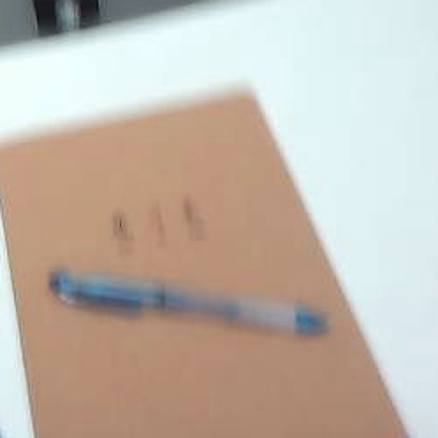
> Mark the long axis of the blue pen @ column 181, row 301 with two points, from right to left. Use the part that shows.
column 326, row 322 and column 49, row 282
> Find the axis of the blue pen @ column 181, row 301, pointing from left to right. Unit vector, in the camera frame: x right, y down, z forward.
(1.00, 0.08, 0.01)
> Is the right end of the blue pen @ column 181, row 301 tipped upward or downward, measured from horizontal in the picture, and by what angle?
Downward by 8 degrees
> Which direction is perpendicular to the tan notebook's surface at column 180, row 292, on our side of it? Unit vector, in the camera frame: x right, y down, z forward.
(0.03, -0.50, -0.87)
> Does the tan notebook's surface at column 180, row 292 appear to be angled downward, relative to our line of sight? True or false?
False
